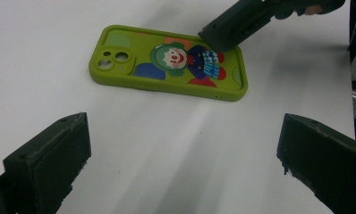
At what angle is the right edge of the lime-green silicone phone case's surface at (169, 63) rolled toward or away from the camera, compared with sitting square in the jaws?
Away from the camera by 7°.
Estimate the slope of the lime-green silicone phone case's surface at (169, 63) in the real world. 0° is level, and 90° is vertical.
1°.
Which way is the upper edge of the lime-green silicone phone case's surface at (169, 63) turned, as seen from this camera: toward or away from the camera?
Away from the camera.
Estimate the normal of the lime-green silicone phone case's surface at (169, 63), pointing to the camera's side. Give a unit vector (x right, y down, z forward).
[0.17, -0.54, -0.83]
